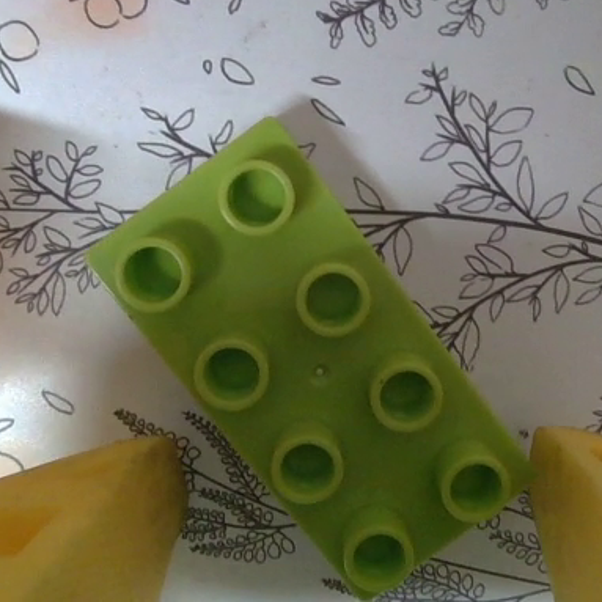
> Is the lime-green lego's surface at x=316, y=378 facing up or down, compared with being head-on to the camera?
down
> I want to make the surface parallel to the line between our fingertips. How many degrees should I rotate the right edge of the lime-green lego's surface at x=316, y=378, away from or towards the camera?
turn it towards the camera by 5°
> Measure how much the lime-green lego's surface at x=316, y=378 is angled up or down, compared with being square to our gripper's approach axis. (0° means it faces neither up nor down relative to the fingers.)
up by 19°
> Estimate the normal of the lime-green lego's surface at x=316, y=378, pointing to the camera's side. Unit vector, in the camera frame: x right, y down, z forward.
x=0.02, y=0.23, z=-0.97
